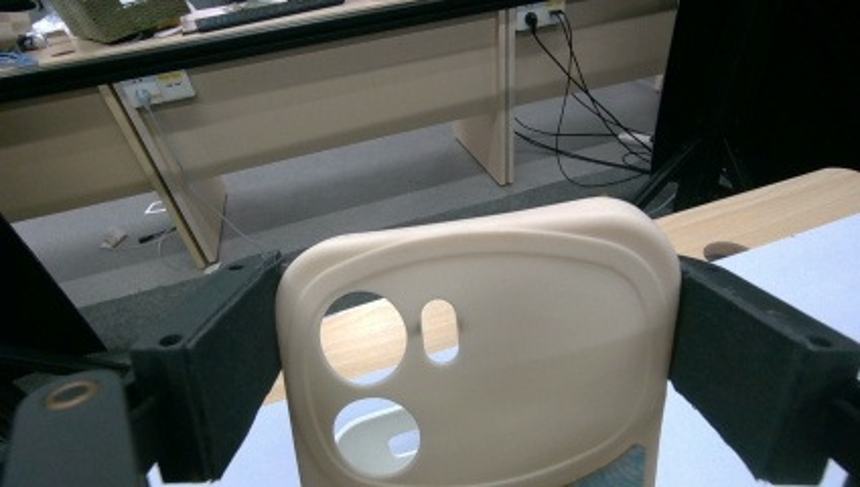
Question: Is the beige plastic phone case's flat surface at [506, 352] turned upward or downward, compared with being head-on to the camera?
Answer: Down

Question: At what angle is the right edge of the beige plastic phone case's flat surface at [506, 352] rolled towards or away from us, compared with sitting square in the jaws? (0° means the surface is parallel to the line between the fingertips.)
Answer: 1 degree away

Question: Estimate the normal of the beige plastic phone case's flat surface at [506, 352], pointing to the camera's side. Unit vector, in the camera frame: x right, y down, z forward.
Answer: x=0.02, y=0.24, z=-0.97

